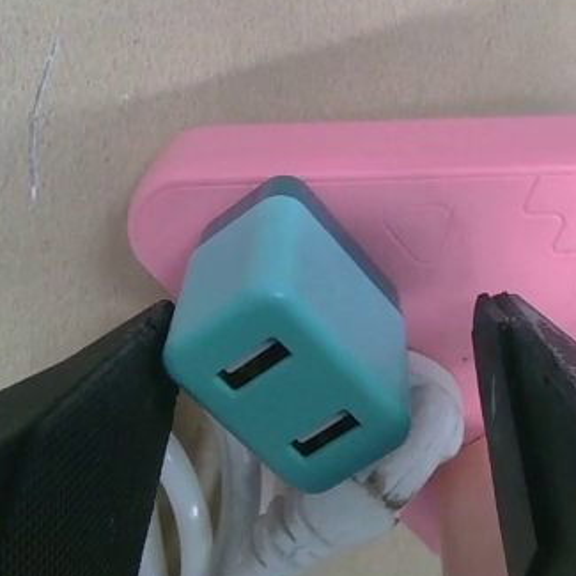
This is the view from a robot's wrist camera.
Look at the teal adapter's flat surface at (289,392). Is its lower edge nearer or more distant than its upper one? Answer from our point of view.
More distant

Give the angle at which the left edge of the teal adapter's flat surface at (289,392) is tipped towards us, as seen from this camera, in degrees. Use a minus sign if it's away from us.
-2

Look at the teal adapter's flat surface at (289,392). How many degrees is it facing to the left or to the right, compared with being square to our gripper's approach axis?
4 degrees to the right

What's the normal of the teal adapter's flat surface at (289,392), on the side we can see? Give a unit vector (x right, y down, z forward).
x=-0.03, y=0.58, z=-0.81

